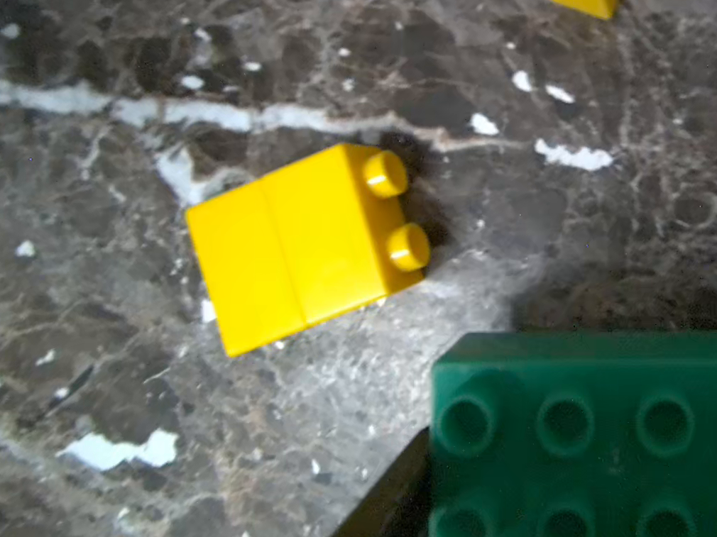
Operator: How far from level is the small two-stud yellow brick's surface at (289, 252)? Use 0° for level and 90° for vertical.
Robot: 1 deg
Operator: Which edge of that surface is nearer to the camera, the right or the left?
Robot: the right edge
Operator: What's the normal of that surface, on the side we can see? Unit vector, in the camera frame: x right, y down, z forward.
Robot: [-0.56, 0.14, -0.82]
